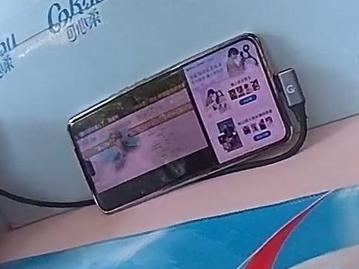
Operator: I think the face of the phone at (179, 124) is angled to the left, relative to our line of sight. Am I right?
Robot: yes
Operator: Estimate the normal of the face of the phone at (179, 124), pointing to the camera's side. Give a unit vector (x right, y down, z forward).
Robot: [-0.39, 0.16, -0.91]
